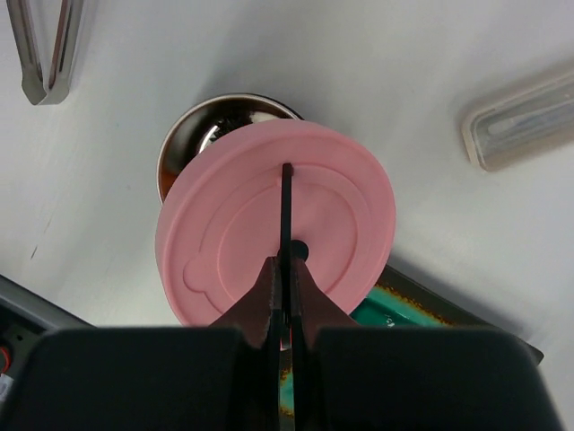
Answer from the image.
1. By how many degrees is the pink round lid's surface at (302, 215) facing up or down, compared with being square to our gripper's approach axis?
24° up.
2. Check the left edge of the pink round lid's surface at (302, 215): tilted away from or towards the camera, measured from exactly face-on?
Towards.
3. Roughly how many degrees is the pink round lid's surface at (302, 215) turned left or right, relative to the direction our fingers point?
16° right.
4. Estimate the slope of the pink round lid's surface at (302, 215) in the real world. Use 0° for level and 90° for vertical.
20°.
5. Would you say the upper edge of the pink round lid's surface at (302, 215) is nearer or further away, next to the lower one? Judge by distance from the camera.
Nearer.
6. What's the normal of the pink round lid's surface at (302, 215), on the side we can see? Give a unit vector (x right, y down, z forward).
[0.24, 0.41, -0.88]
